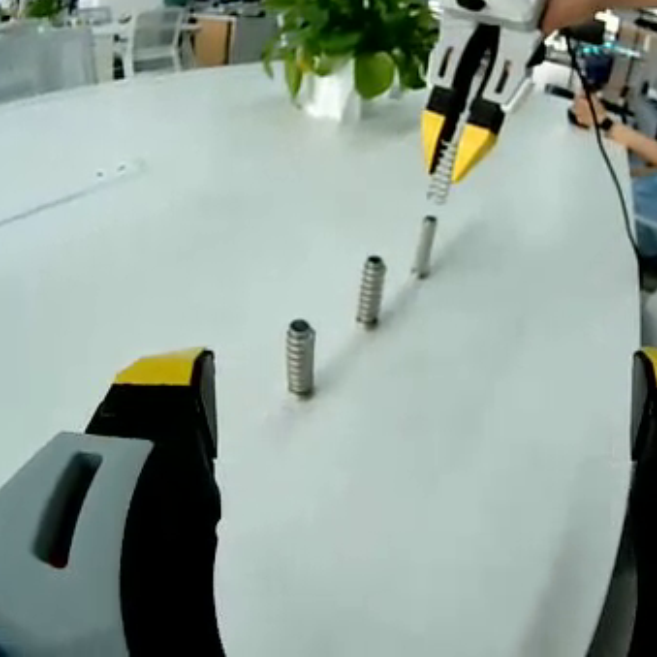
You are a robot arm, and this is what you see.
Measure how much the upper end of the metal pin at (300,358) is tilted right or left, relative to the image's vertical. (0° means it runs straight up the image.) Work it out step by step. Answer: Ends: upper (301,320); lower (300,396)
Result: right by 1 deg
